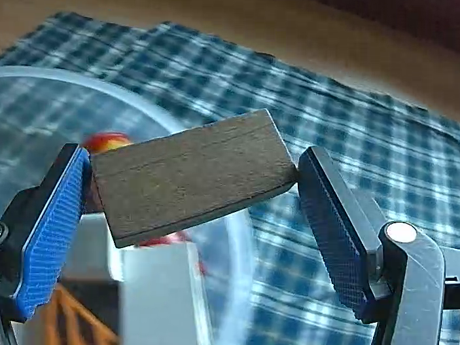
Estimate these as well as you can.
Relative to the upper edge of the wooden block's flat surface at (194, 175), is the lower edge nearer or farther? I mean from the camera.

nearer

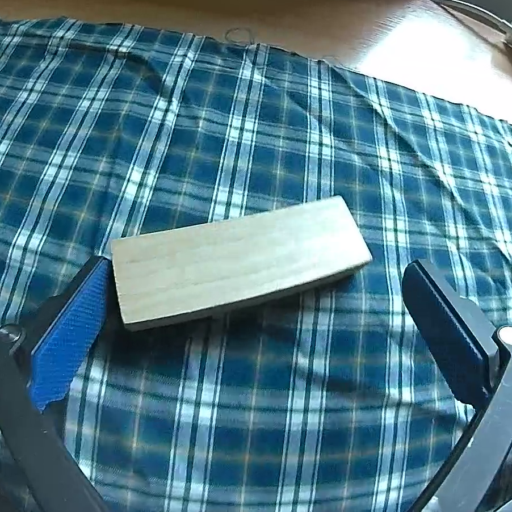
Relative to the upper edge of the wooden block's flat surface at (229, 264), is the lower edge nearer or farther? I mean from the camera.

nearer

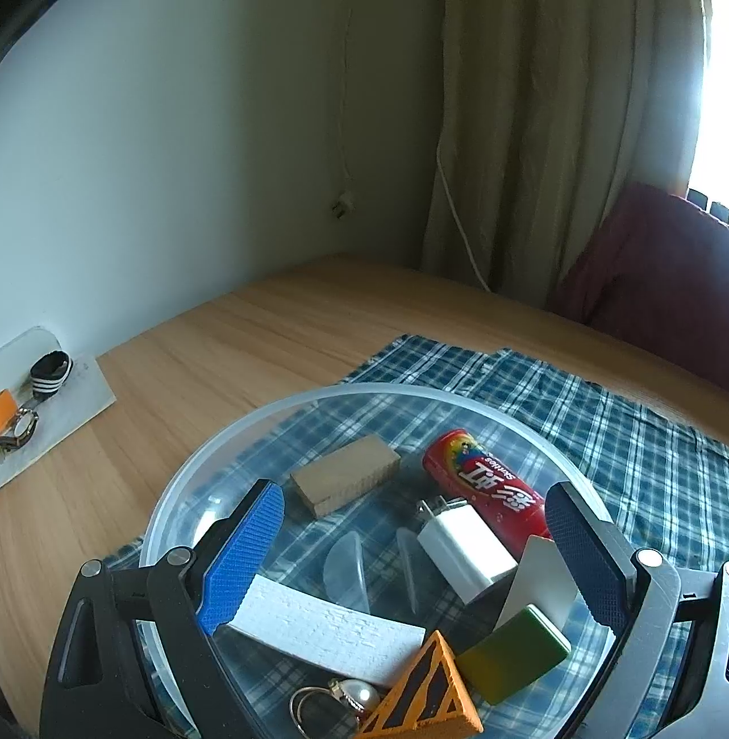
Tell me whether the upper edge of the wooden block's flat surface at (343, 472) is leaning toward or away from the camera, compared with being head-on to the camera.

away

